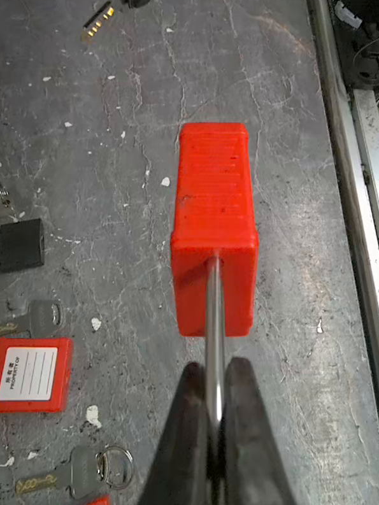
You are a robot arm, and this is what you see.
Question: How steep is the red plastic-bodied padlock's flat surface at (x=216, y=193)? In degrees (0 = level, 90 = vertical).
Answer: 24°.

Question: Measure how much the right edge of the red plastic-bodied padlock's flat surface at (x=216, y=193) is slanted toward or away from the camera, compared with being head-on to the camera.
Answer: 1° toward.

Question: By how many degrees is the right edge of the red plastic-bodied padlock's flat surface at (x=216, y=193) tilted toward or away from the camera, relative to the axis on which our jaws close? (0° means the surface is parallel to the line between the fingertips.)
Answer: 1° toward.

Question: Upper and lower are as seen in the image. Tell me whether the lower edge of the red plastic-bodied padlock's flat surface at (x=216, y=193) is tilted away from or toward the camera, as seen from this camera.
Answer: Toward.

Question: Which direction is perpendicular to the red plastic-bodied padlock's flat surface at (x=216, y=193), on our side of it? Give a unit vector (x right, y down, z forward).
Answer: x=-0.05, y=-0.65, z=-0.76

